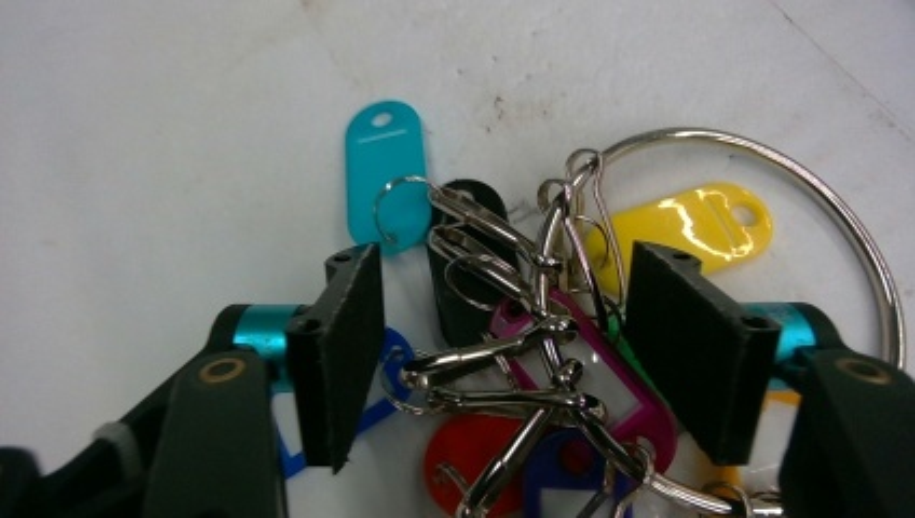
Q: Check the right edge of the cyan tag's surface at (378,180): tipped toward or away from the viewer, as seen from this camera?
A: toward
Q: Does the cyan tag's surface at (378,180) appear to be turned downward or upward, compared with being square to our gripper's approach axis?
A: up
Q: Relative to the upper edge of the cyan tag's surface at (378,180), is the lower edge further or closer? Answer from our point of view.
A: closer
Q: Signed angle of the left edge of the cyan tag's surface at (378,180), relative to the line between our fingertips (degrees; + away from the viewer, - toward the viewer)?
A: 7
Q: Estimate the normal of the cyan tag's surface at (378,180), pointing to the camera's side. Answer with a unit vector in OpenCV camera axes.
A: [-0.12, -0.34, -0.93]
